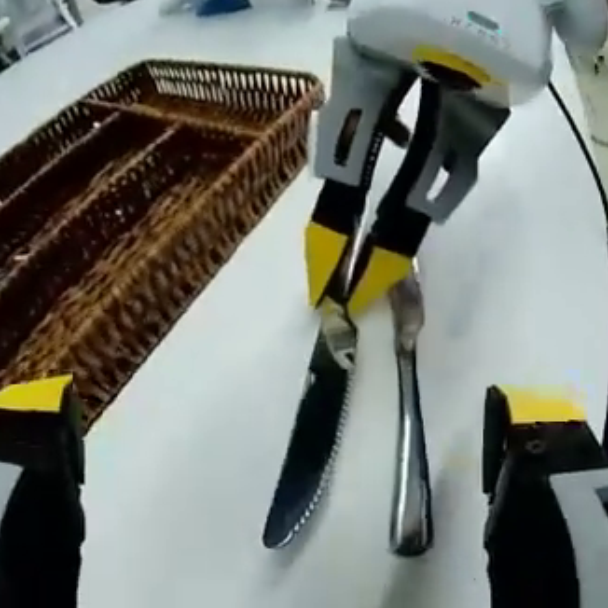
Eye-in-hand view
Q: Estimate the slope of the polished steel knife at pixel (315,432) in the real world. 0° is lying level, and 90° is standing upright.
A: 1 deg
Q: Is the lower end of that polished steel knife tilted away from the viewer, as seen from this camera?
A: no
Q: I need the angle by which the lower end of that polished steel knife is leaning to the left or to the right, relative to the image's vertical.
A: left by 14 deg
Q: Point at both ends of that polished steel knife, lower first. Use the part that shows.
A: (281,550) and (344,309)
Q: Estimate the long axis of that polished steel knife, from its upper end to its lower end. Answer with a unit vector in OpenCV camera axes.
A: (-0.23, 0.83, -0.51)
